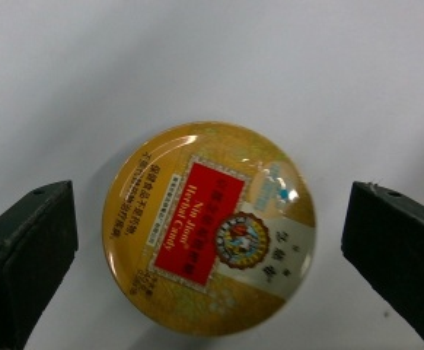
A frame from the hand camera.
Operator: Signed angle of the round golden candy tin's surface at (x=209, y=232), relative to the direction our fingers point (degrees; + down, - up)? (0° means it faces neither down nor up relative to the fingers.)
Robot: -18
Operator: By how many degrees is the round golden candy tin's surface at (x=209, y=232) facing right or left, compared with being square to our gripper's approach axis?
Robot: 2 degrees left
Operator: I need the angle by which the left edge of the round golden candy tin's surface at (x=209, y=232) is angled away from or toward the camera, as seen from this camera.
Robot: 3 degrees toward the camera
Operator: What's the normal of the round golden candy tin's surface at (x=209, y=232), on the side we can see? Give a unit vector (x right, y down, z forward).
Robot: [0.07, -0.01, -1.00]
